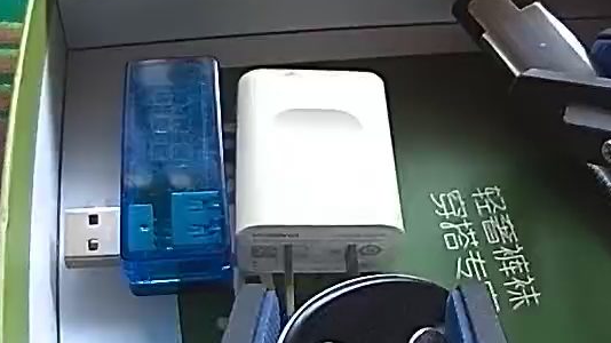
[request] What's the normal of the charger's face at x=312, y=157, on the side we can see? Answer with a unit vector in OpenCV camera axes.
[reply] x=0.11, y=-0.56, z=-0.82
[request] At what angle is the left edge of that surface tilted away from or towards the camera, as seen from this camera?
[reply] 8 degrees towards
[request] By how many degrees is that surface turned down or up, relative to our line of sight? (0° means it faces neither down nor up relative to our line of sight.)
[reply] 36 degrees up
